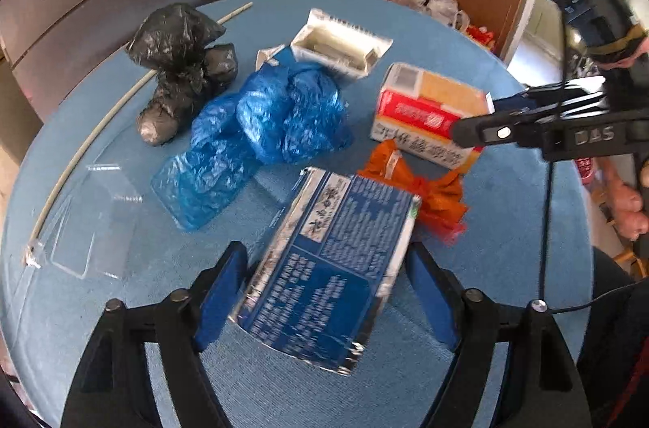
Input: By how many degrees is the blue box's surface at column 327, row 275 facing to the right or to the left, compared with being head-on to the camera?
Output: left by 2°
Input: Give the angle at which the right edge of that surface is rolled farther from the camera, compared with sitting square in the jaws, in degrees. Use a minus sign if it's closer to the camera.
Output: -4
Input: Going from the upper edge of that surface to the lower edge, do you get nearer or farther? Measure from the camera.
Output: nearer
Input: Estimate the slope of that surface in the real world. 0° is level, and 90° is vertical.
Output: 3°
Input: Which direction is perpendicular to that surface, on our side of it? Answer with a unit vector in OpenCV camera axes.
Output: x=-0.05, y=-0.39, z=-0.92
